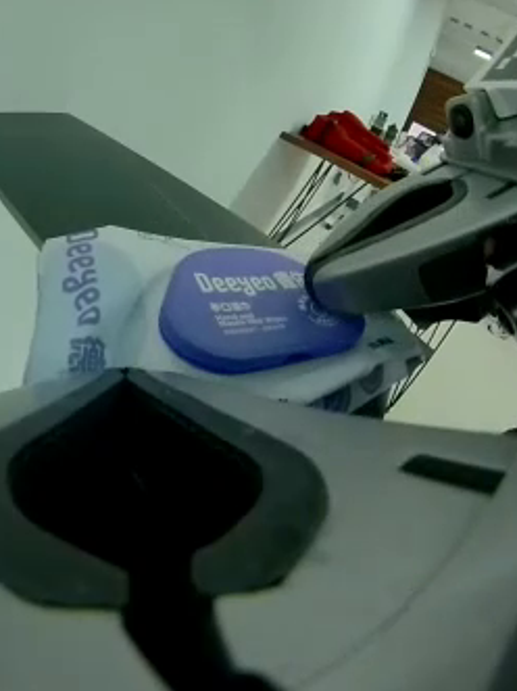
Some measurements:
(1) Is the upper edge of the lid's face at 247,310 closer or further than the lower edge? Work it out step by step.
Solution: Normal (right, down, forward): [0.44, -0.51, -0.74]
Result: Further.
